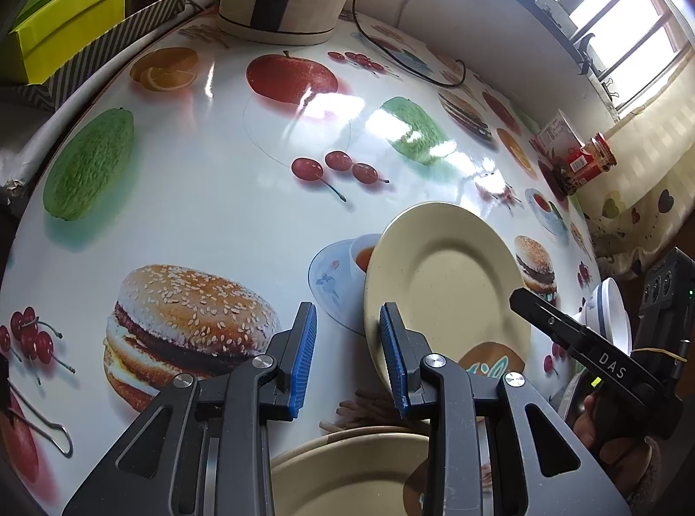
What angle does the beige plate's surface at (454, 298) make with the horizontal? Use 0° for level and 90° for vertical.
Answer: 3°
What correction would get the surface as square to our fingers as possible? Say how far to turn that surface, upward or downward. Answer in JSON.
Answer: {"turn": "down", "degrees": 36}
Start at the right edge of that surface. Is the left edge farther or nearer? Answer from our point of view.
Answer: Nearer
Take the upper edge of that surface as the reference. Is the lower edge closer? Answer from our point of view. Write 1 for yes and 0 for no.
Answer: 1
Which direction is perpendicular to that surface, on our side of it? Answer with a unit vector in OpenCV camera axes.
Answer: (0.35, -0.28, -0.89)
